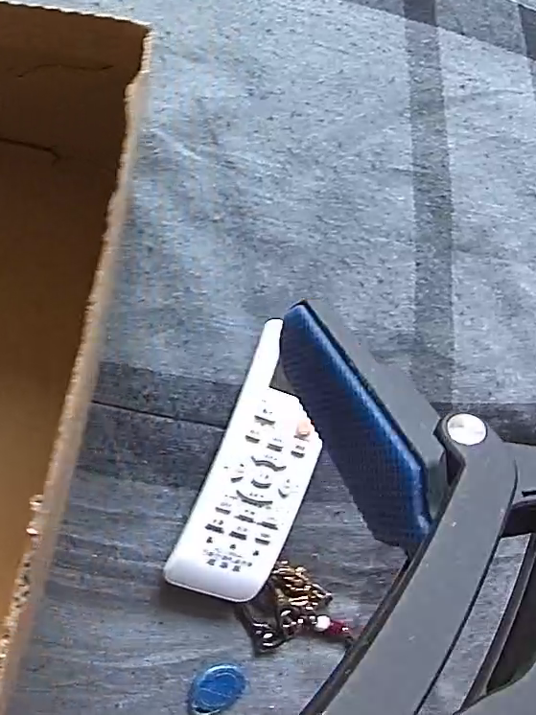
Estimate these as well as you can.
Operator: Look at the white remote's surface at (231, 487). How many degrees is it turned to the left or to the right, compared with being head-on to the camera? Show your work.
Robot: Normal (right, down, forward): (0.35, -0.15, -0.93)
Result: right by 18 deg
